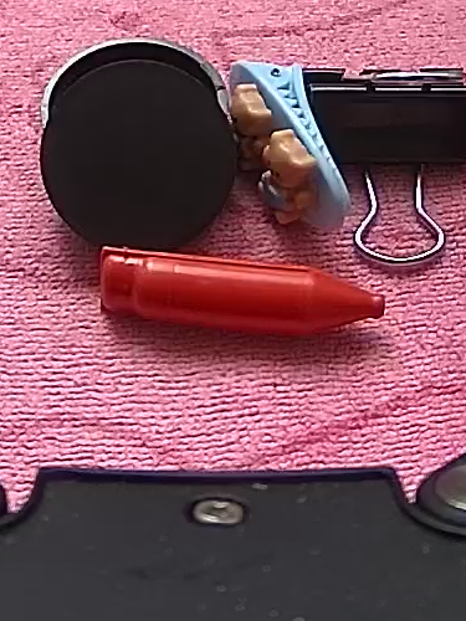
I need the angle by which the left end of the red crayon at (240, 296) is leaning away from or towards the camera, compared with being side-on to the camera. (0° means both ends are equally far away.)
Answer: Away by 2 degrees.
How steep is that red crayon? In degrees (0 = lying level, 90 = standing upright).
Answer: 0 degrees.
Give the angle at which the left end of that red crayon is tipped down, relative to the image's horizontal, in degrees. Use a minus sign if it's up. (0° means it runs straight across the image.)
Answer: -5
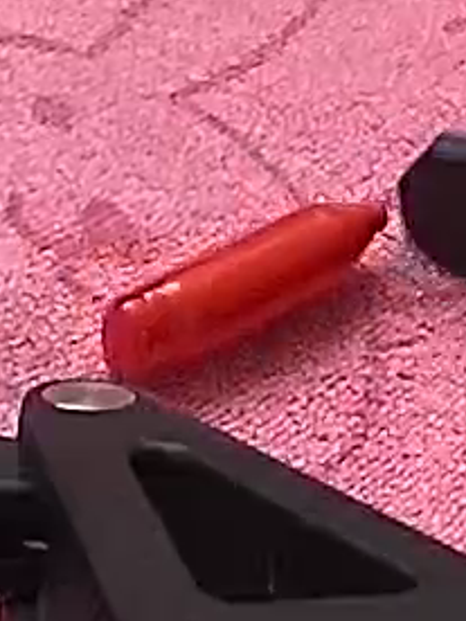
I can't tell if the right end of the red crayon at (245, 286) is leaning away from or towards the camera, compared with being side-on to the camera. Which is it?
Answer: Away.
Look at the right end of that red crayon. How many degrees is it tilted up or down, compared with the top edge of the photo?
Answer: Up by 27 degrees.
